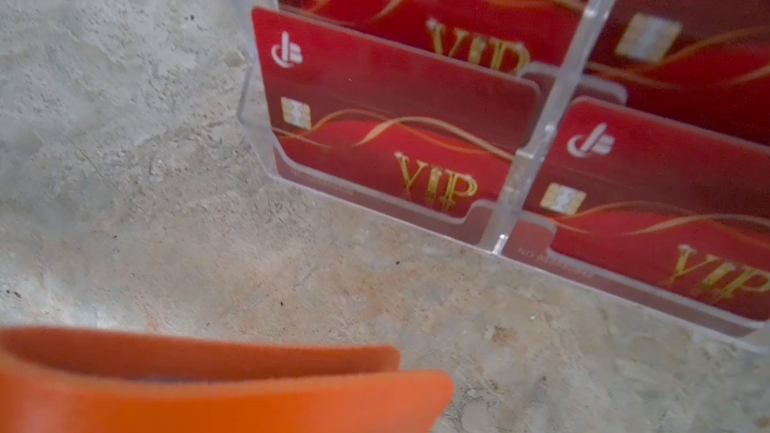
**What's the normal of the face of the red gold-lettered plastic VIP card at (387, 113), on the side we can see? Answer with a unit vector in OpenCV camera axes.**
(-0.35, 0.63, -0.69)

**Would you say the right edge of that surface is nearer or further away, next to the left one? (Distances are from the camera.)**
nearer

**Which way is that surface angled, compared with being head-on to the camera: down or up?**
down

